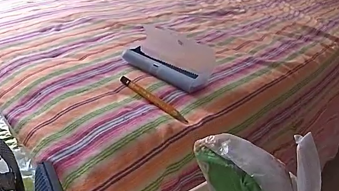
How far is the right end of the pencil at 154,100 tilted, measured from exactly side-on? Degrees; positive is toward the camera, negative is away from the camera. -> 36
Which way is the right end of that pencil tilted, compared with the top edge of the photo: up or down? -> down
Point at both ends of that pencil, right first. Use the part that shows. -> 188,122 and 120,78
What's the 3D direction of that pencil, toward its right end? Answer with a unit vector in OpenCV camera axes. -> [0.72, 0.42, -0.56]
